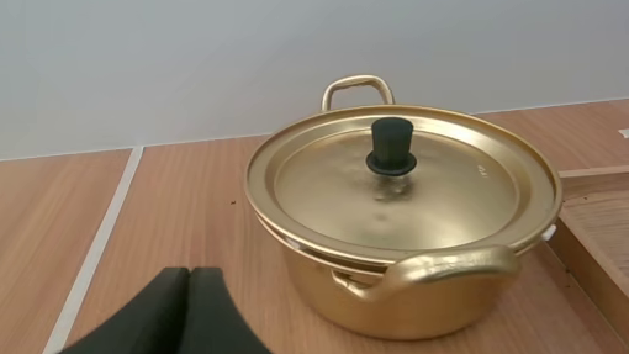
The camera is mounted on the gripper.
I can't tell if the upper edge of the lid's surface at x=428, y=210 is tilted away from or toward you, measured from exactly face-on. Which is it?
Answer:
away
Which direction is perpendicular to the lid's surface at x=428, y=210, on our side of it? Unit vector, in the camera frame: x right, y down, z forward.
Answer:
(-0.03, -0.85, -0.53)
